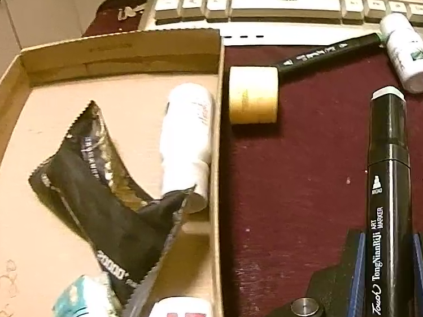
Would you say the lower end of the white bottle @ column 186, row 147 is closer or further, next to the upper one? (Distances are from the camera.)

Closer.

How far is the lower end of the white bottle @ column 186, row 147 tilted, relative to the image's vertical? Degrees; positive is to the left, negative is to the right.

3

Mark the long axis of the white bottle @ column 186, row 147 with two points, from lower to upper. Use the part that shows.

column 185, row 212 and column 192, row 83

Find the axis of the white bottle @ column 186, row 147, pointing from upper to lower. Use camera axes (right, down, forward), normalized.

x=0.00, y=0.84, z=-0.54

